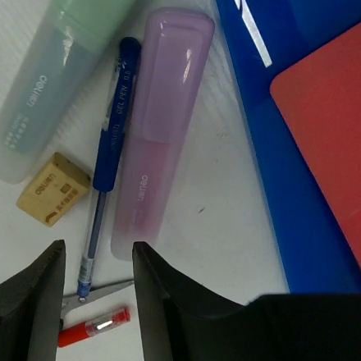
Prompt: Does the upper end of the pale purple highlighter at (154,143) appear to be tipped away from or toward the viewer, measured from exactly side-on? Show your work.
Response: Ends: upper (182,8); lower (128,261)
Axis, lower to upper (right, down, forward): [0.23, -0.80, -0.55]
Result: Toward the viewer.

